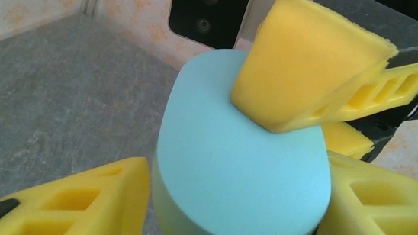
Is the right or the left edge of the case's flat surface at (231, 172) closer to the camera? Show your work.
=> Normal (right, down, forward): x=0.12, y=-0.57, z=-0.81
Result: The left edge.
